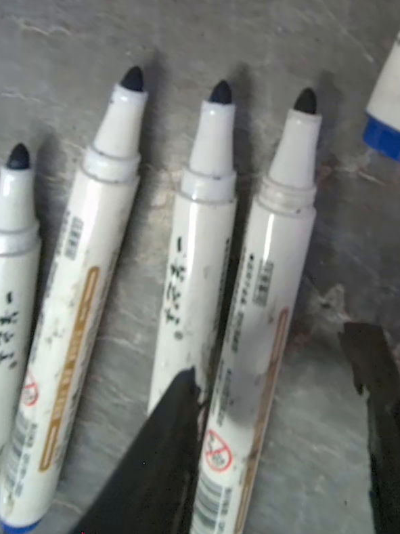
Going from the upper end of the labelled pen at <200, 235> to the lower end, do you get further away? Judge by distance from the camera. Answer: Yep
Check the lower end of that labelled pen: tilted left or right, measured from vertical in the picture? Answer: Left
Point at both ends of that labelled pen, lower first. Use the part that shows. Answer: <175, 415> and <223, 80>
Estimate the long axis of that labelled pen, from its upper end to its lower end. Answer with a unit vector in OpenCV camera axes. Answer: x=-0.12, y=0.89, z=0.44
